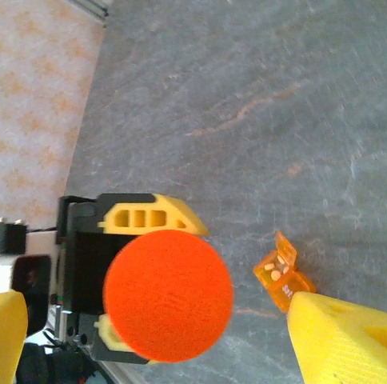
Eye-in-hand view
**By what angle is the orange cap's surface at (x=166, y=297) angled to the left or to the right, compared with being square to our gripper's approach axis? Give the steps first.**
Normal (right, down, forward): x=0.11, y=-0.16, z=-0.98
Fingers: x=-0.10, y=-0.44, z=0.89
Result: left by 1 degree

